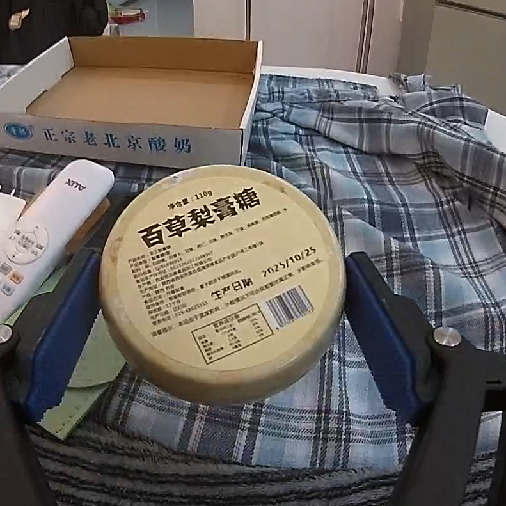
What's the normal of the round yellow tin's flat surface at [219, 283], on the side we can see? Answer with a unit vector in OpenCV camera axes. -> (0.05, -0.45, -0.89)
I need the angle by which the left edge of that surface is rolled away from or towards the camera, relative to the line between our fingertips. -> 2 degrees away from the camera
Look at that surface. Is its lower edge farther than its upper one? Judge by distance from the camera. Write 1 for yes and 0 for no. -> 0
